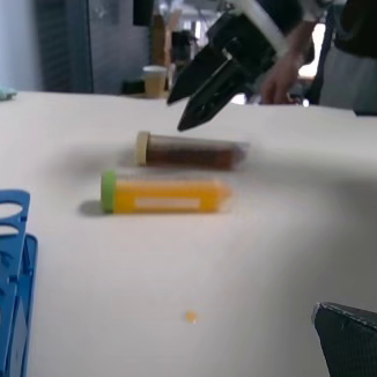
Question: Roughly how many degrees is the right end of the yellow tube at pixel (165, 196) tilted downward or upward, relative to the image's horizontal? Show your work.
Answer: Ends: right (231, 198); left (100, 195)
Result: Downward by 2°.

